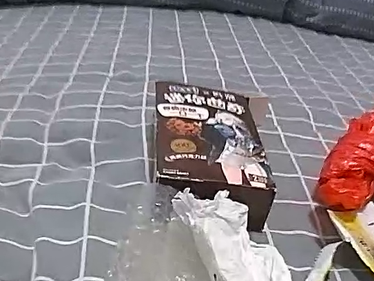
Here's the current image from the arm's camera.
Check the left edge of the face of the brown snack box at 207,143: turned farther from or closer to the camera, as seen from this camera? closer to the camera
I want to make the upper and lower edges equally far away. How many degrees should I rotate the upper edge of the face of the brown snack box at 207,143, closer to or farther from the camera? turn it closer to the camera by 56°
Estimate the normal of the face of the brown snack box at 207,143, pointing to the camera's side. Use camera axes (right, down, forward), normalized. x=0.17, y=-0.82, z=-0.55
